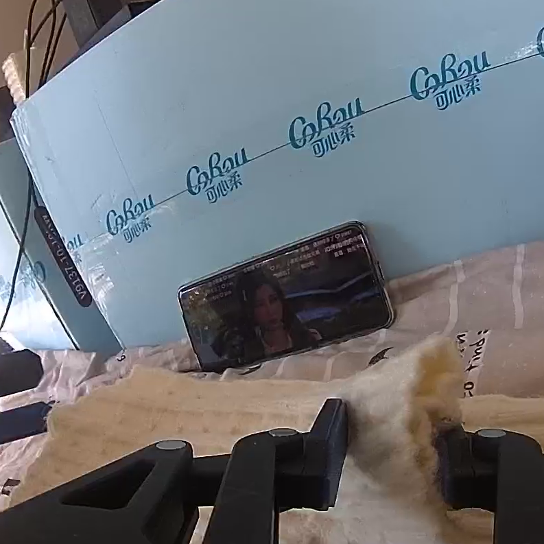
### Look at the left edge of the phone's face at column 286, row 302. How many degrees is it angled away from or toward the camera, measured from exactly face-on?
24° away from the camera

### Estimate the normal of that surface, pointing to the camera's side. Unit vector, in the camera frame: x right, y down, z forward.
(-0.44, 0.01, -0.90)

